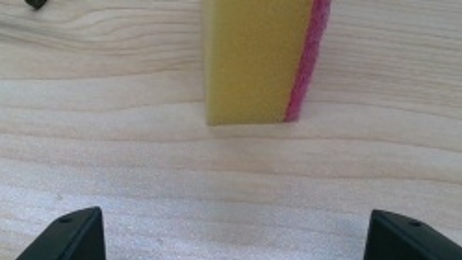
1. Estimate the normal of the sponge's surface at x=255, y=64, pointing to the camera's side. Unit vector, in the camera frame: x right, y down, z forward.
x=0.07, y=0.78, z=-0.62
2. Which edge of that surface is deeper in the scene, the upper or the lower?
the lower edge
